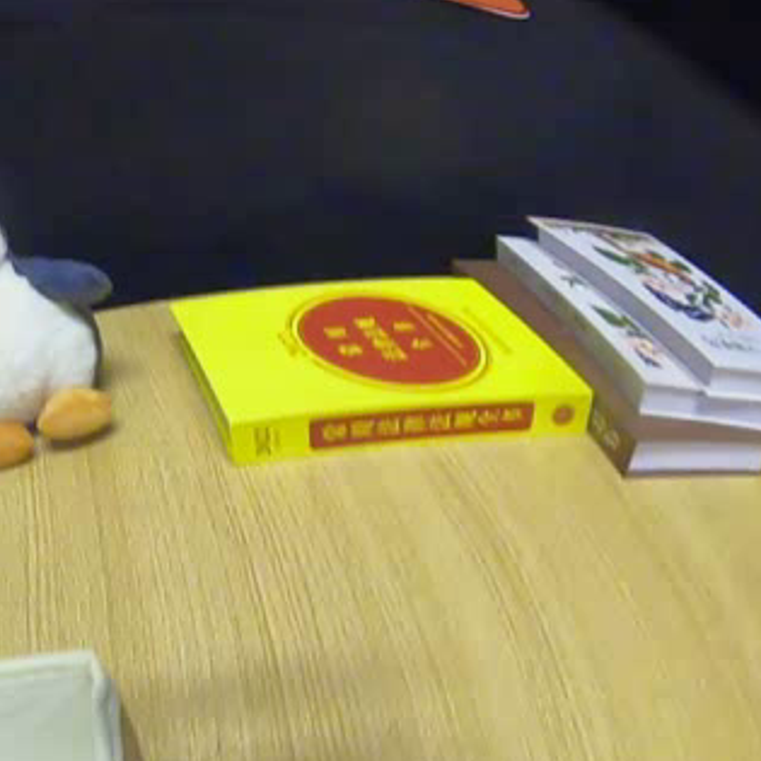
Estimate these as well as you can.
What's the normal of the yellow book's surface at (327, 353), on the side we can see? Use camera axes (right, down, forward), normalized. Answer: x=0.05, y=-0.81, z=-0.59
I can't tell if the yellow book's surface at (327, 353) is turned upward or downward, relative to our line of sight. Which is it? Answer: up
